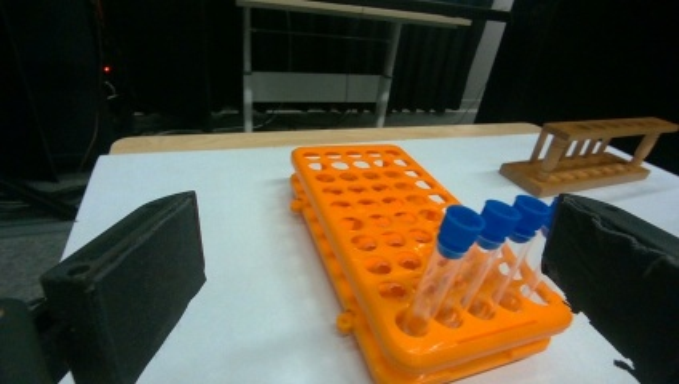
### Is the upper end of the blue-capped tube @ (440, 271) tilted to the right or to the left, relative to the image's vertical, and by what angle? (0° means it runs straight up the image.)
right by 25°

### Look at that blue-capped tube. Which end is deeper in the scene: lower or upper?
lower

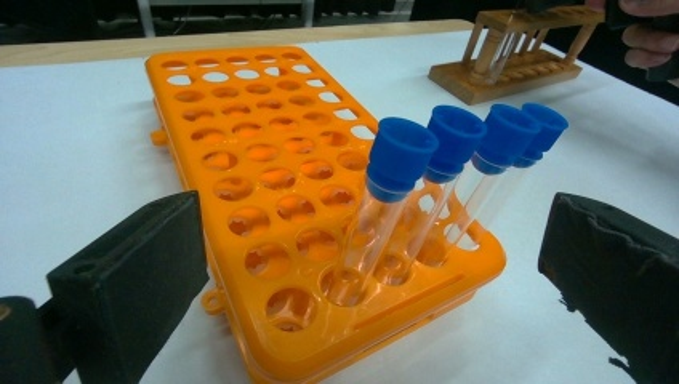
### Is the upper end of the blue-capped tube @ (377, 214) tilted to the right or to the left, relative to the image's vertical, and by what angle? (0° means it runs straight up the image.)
right by 20°

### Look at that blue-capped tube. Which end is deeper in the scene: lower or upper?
lower

